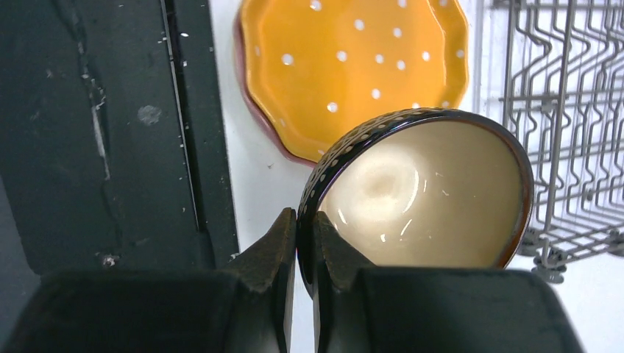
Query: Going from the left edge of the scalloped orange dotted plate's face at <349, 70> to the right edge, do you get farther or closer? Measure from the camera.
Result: Farther
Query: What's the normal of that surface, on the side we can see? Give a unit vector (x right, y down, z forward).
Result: x=0.33, y=0.11, z=-0.94
